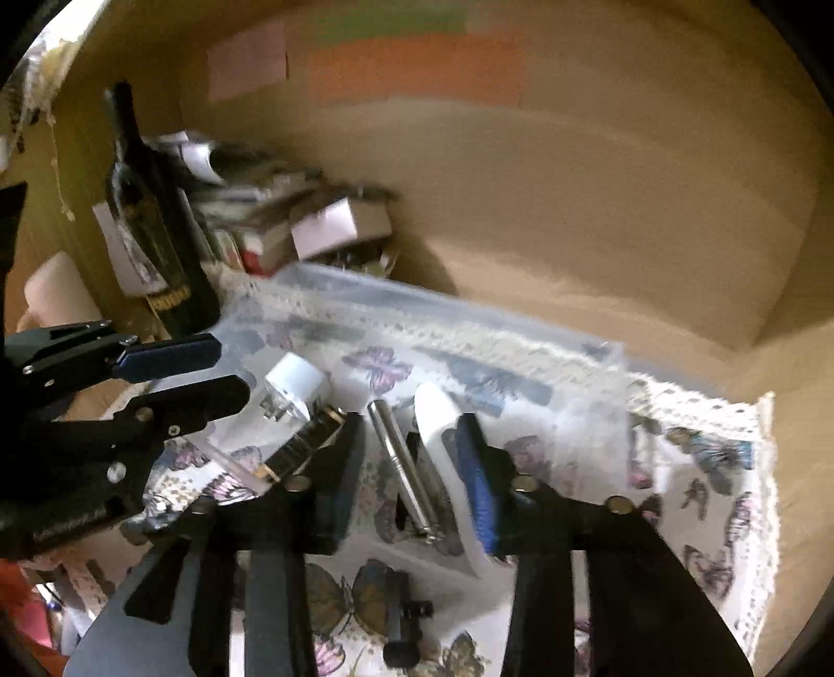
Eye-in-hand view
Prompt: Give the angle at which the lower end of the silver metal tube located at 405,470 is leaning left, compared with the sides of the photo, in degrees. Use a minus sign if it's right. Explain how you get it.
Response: Ends: lower 435,539; upper 376,399
Result: -23

